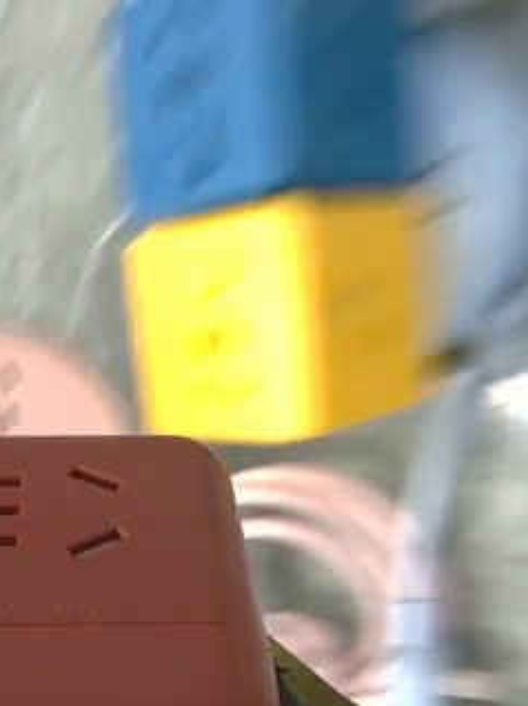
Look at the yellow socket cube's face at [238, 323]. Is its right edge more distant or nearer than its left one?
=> Nearer
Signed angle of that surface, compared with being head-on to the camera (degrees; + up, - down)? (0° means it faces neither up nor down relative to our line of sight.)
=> -9
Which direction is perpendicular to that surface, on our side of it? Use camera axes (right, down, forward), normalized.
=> (-0.64, 0.14, -0.76)
